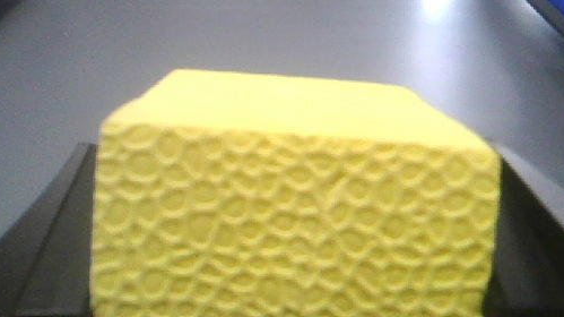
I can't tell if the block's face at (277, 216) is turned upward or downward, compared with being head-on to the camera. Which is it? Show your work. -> Normal (right, down, forward): (0.03, 0.37, -0.93)
Result: Down
